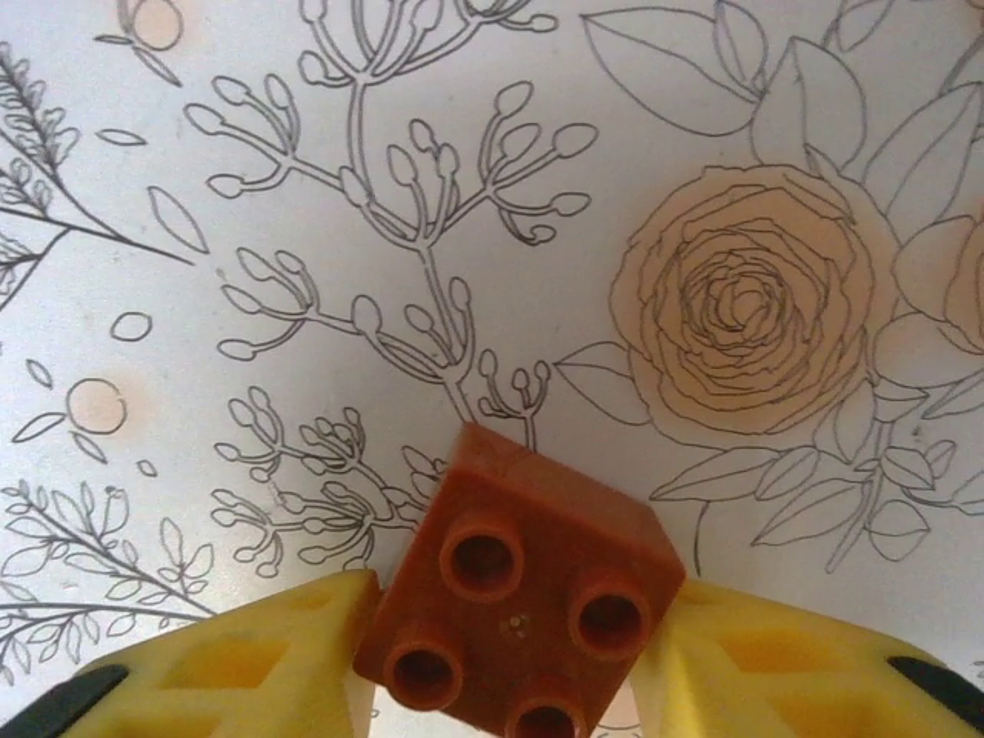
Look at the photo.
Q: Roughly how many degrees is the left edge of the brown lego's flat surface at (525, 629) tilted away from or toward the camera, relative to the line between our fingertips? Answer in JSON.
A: {"direction": "away", "degrees": 1}
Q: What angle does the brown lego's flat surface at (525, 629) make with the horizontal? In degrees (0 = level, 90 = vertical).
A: 1 degree
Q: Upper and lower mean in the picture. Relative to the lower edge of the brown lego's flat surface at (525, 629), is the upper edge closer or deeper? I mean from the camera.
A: Closer
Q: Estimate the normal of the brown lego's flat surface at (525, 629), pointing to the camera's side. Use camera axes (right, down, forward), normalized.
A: [-0.03, 0.20, -0.98]
